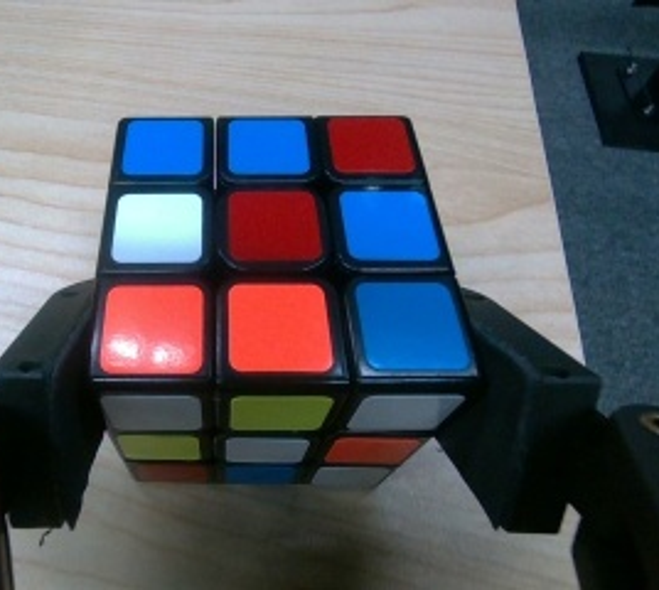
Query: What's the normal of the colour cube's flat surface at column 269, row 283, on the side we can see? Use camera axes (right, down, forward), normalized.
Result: (0.18, -0.51, -0.84)
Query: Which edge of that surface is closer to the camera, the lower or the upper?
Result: lower
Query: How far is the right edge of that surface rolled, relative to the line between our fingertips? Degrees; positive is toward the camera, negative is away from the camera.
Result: 1
